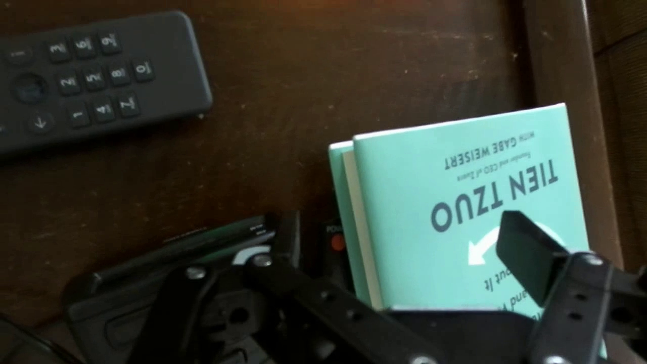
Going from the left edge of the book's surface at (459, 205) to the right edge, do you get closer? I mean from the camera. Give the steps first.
Normal (right, down, forward): [0.44, -0.05, -0.90]
Result: nope

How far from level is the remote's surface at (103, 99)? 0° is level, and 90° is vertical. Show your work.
Normal (right, down, forward): [0.29, 0.01, -0.96]
Up: [0.31, -0.01, -0.95]
Result: 1°

